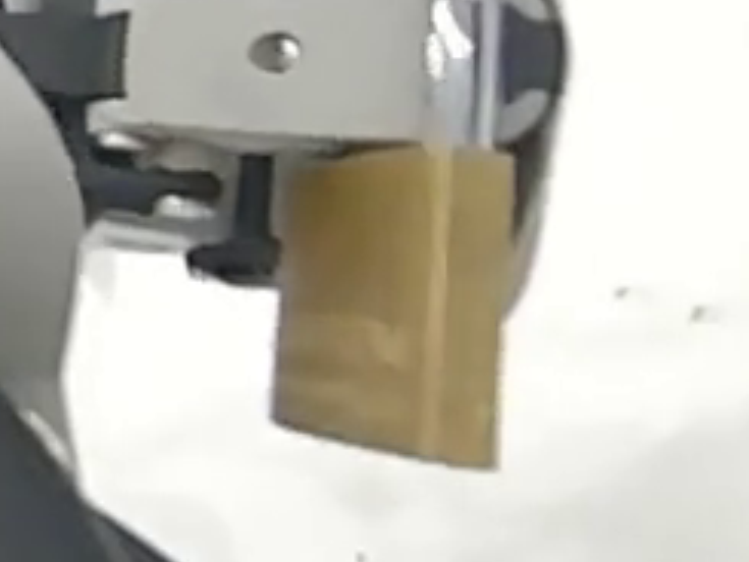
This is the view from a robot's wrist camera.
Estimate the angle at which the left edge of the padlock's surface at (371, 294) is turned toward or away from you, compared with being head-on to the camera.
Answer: Away by 50°.
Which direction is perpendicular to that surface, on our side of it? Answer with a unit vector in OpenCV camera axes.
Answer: (-0.76, 0.04, -0.64)
